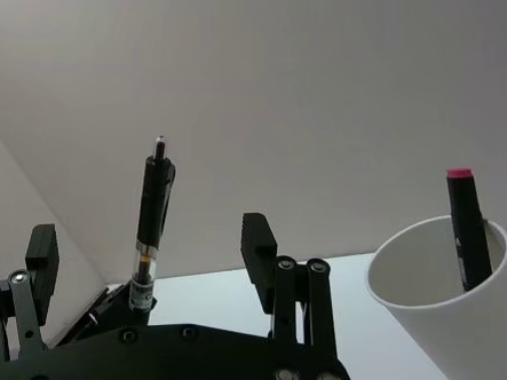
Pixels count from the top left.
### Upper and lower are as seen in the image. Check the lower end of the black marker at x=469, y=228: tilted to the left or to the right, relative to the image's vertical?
To the right.

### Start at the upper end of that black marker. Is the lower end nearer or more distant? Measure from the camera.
More distant.

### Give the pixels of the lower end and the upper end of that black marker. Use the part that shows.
x=479, y=292 and x=459, y=169

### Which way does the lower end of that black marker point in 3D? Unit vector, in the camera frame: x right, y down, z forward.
(0.09, 0.99, 0.09)

